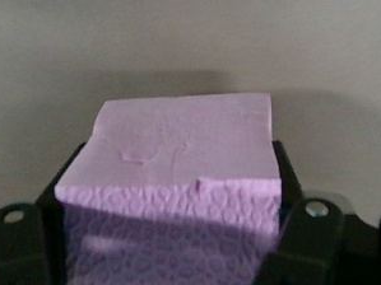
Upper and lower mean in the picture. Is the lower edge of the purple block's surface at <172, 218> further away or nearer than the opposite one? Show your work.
Normal (right, down, forward): x=-0.08, y=0.25, z=-0.96
Result: further away
